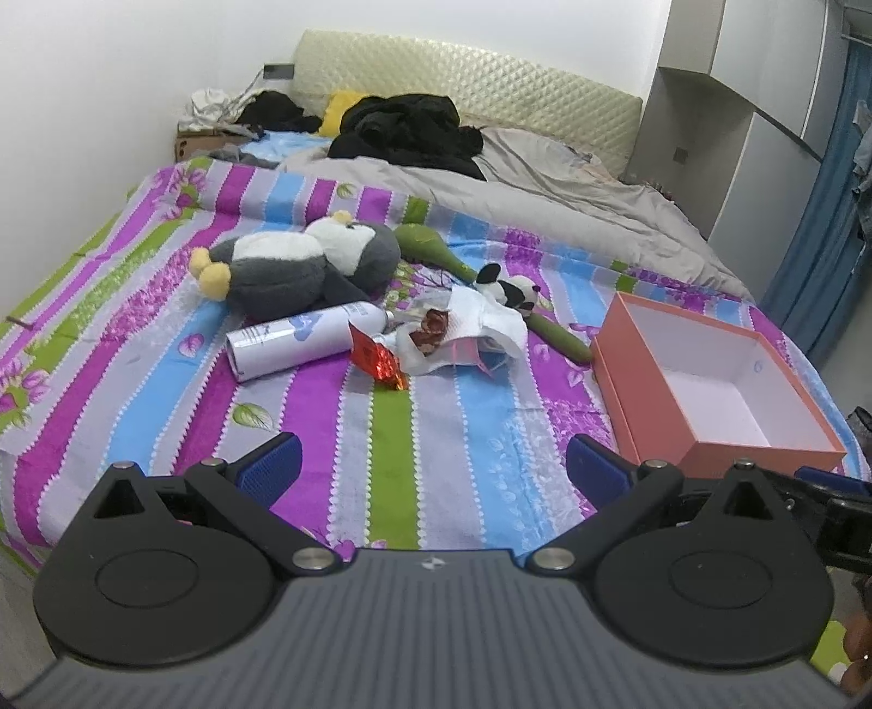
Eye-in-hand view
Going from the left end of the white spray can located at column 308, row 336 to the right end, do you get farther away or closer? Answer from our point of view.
farther away

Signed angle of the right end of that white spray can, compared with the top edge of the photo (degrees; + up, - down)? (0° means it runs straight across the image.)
19

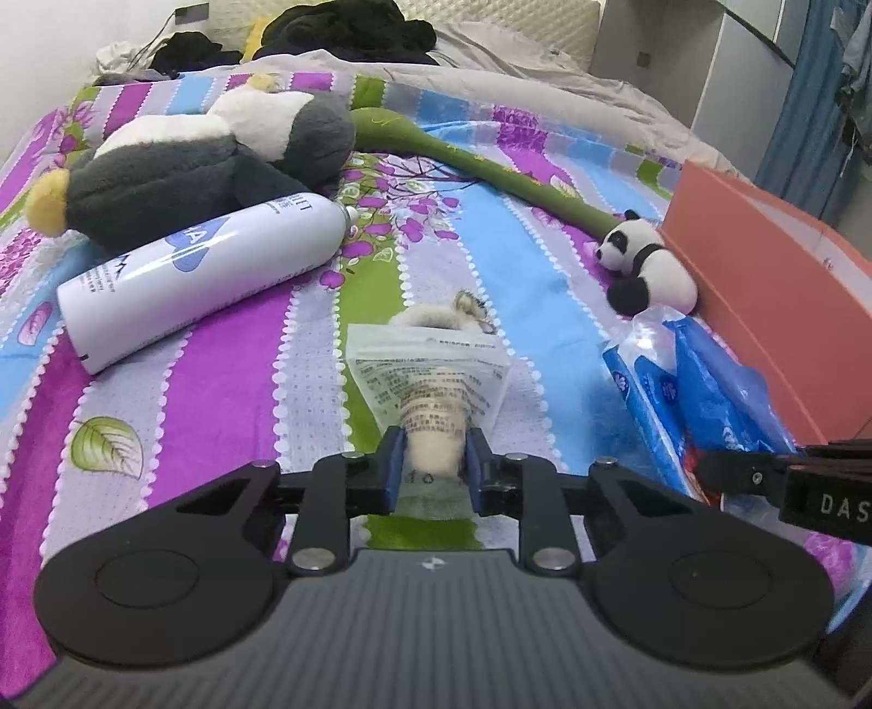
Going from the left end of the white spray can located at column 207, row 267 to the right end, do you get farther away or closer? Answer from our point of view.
farther away

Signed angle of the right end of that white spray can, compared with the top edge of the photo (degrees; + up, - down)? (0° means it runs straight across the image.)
24

